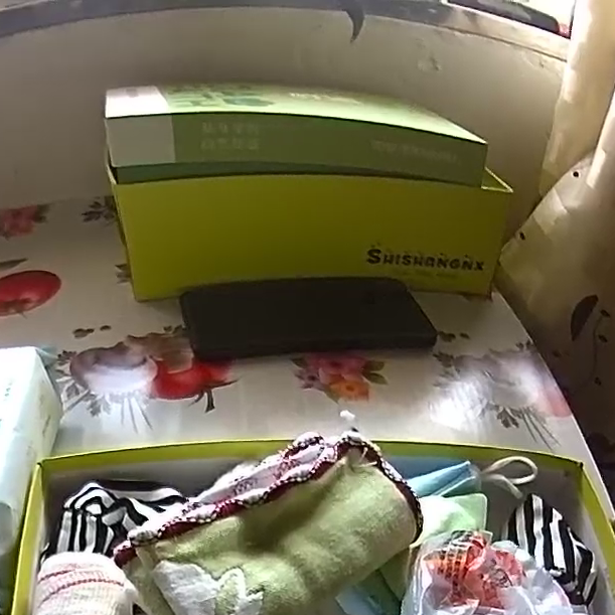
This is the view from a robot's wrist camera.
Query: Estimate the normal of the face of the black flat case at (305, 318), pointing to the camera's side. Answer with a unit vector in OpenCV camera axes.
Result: (0.06, -0.82, -0.56)
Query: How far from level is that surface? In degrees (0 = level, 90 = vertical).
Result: 1 deg.
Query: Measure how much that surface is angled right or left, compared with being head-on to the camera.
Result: 6 deg right.
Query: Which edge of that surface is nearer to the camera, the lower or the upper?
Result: The lower edge.
